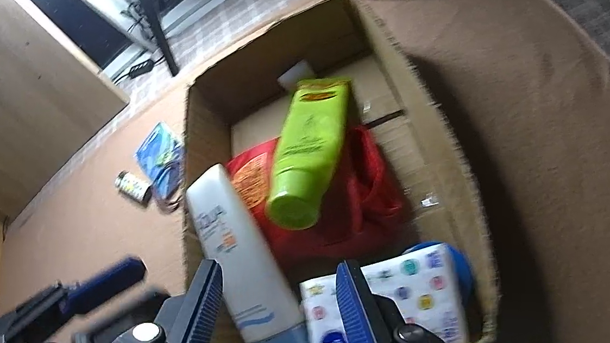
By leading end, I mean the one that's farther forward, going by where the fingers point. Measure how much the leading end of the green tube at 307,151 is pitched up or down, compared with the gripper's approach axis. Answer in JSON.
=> {"direction": "up", "degrees": 27}
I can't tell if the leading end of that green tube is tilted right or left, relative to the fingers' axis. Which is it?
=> Right
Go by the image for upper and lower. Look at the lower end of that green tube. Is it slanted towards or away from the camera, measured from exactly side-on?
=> Towards
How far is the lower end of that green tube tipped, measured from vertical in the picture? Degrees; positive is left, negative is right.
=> 13
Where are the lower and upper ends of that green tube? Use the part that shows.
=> 288,230 and 325,72
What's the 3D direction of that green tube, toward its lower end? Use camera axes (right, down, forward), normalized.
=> x=-0.15, y=0.63, z=-0.76
